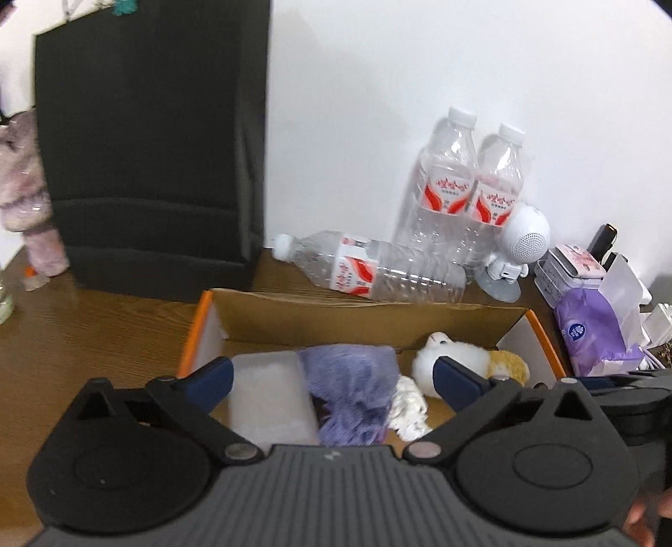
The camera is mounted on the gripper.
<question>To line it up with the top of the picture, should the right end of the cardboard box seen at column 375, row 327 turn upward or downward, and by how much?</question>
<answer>Turn it 2 deg upward.</answer>
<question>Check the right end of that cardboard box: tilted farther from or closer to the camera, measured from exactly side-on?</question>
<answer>Farther from the camera.</answer>
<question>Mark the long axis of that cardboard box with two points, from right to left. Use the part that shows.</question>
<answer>column 567, row 326 and column 180, row 315</answer>
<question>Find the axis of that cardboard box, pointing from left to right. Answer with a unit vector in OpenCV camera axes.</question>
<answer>[1.00, 0.06, 0.07]</answer>
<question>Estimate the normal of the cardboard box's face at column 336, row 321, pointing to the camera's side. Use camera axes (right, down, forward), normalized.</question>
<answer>[0.04, 0.62, -0.78]</answer>
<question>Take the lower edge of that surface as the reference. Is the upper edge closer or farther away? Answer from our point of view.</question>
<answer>Closer.</answer>
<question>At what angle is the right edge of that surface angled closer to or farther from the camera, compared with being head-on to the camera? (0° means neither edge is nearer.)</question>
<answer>3 deg farther from the camera.</answer>
